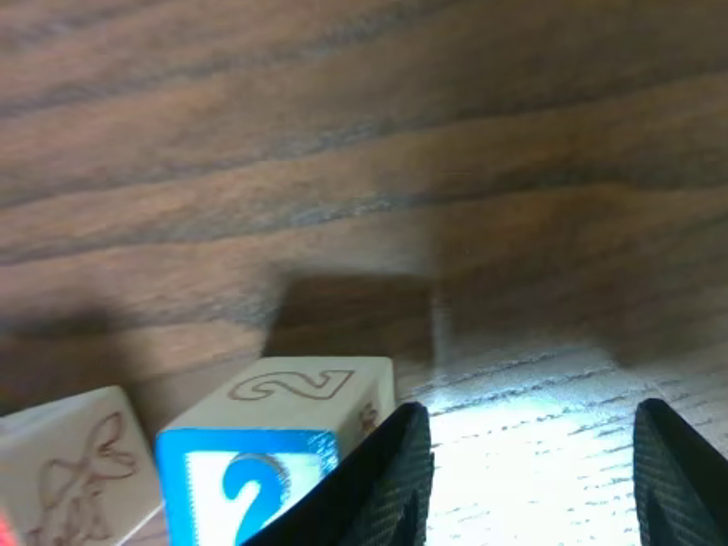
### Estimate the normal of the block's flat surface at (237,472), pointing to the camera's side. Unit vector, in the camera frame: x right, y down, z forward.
[-0.34, 0.18, -0.92]

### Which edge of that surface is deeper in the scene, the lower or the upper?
Lower

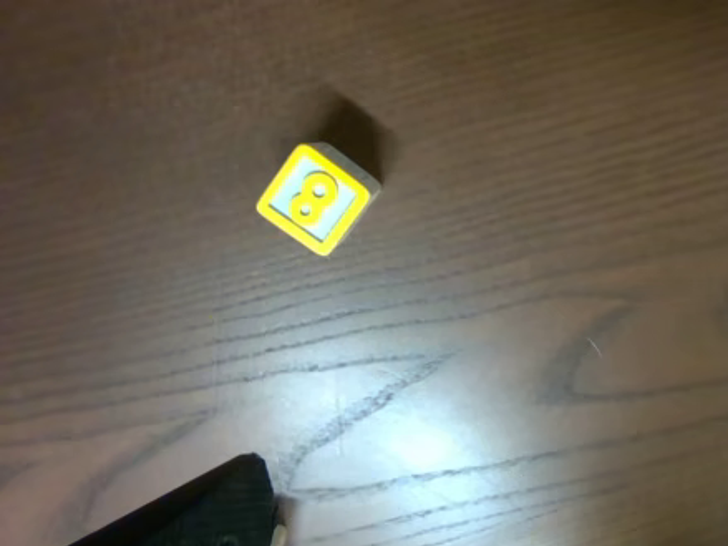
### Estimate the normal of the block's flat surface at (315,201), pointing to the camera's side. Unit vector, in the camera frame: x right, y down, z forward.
[-0.14, 0.27, -0.95]

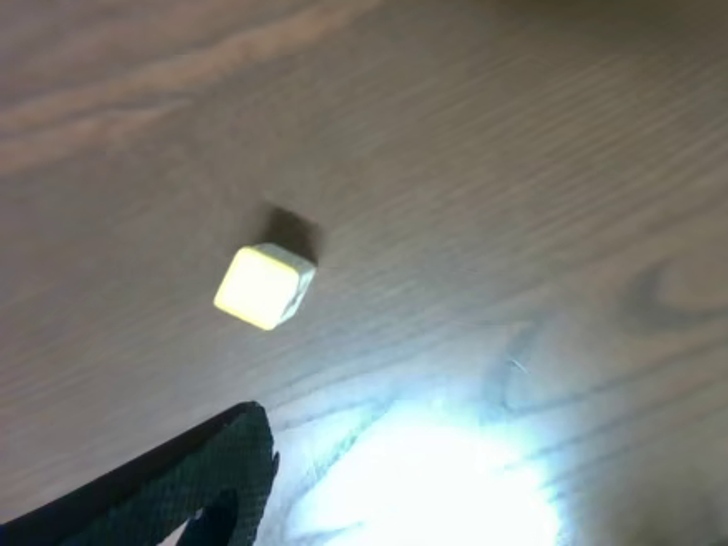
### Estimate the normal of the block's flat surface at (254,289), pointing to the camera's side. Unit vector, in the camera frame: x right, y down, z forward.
[-0.15, 0.14, -0.98]

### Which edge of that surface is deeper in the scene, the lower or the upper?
Lower

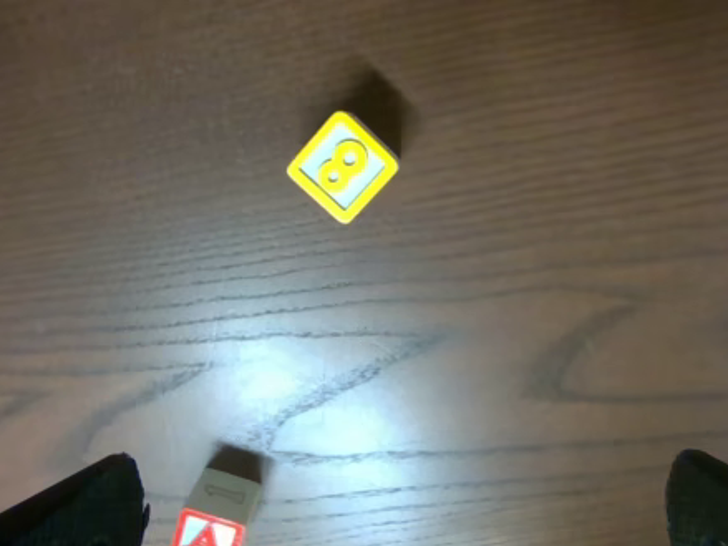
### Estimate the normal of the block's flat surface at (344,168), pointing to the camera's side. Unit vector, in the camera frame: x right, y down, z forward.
[-0.05, 0.28, -0.96]

